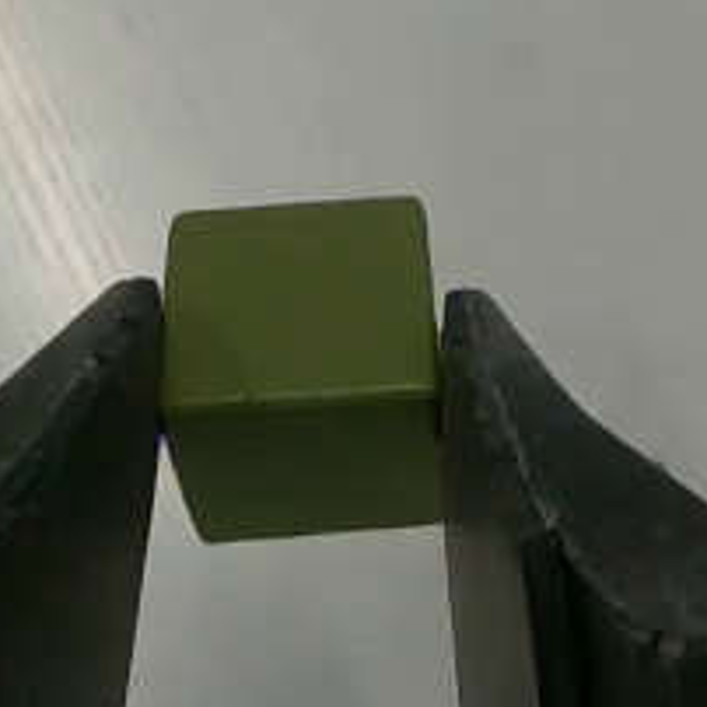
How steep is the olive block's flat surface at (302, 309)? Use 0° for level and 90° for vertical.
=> 21 deg
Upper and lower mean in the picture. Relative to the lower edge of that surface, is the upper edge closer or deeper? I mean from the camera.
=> Deeper
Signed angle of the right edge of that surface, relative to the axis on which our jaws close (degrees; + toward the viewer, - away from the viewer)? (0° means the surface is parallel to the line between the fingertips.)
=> 1
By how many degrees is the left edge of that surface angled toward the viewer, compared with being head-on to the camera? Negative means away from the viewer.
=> -4
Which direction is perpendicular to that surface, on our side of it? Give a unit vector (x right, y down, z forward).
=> [-0.02, -0.51, -0.86]
